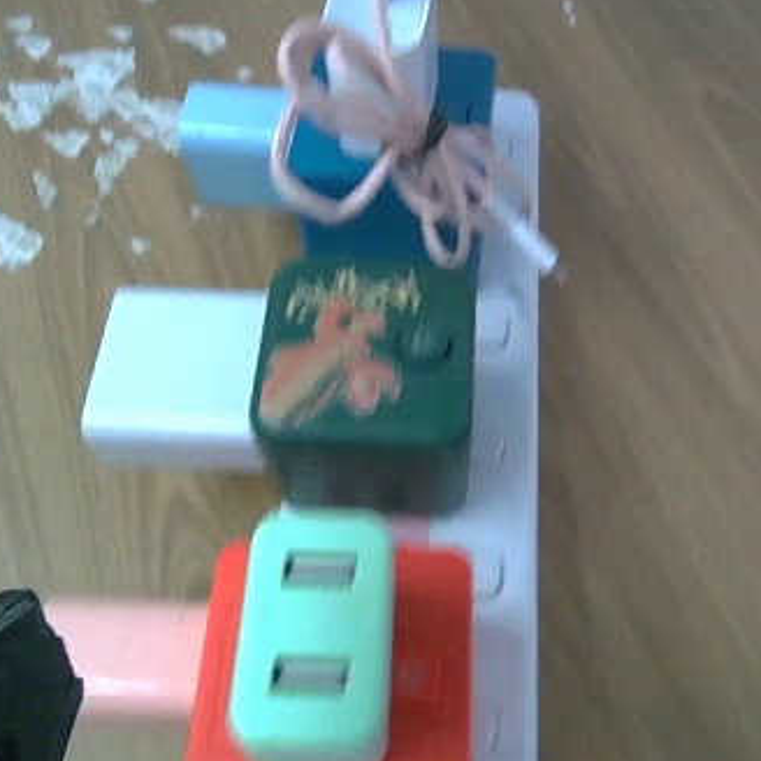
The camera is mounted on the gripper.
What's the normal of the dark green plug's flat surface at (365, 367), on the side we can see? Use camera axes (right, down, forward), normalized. (-0.06, -0.45, -0.89)
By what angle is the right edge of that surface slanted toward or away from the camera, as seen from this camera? 5 deg toward
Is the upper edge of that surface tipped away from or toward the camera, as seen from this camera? away
